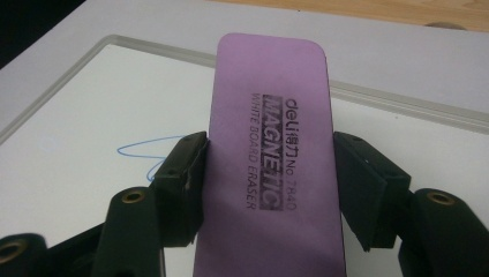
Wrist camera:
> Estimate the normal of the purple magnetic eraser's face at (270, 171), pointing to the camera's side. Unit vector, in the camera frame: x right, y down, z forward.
(0.02, -0.36, -0.93)
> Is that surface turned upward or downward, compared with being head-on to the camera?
up
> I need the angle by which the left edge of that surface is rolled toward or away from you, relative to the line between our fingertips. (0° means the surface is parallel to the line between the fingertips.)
0°
